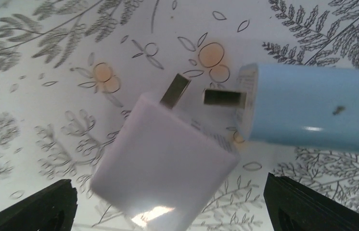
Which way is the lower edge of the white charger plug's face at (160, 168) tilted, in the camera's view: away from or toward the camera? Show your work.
Normal (right, down, forward): [-0.11, 0.19, -0.98]
Result: away
